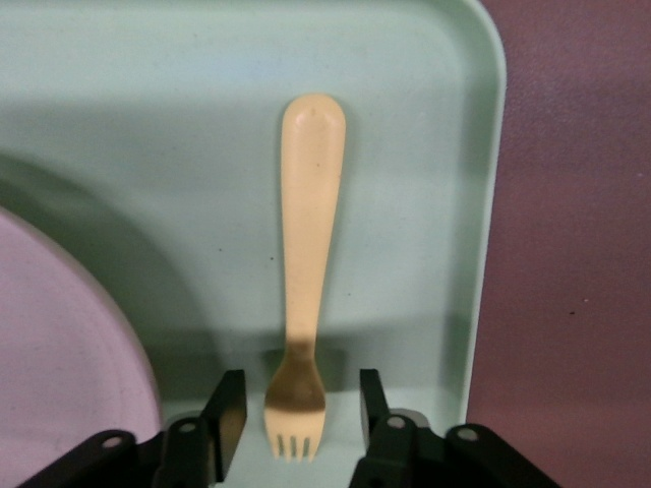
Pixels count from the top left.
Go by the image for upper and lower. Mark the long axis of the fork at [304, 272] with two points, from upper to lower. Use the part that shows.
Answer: [312, 93] and [296, 461]
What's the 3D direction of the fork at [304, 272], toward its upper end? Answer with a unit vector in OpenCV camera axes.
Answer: x=0.06, y=-0.96, z=-0.29
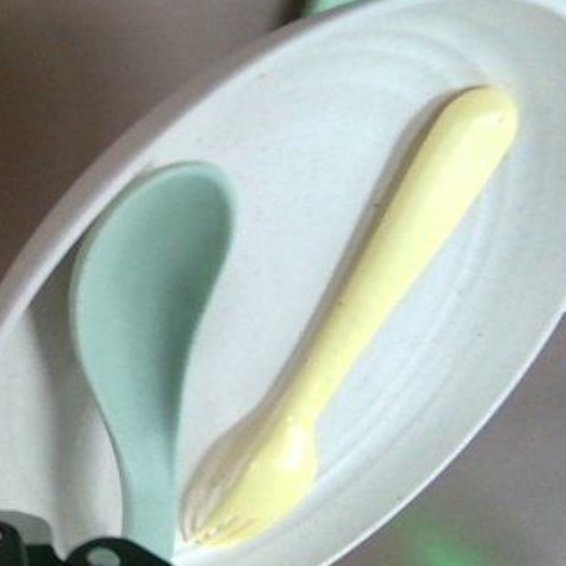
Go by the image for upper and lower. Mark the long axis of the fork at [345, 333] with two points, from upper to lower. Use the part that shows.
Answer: [495, 88] and [208, 555]
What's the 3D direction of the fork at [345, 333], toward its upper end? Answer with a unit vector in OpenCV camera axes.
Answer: x=0.45, y=-0.86, z=-0.24
